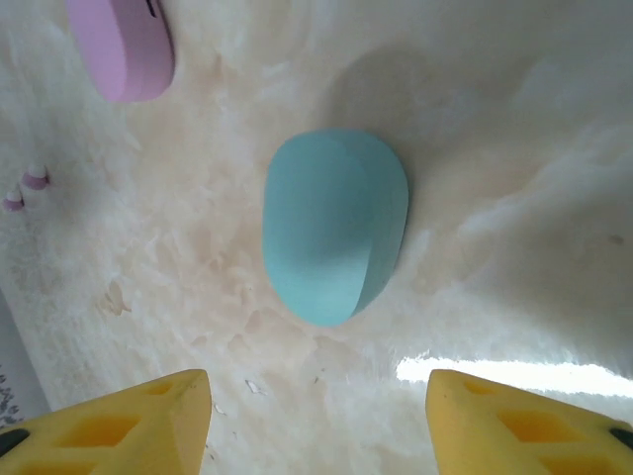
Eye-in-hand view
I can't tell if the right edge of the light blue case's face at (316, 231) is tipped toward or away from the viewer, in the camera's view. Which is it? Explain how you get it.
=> Normal (right, down, forward): x=-0.63, y=0.27, z=-0.73
Result: Toward the viewer
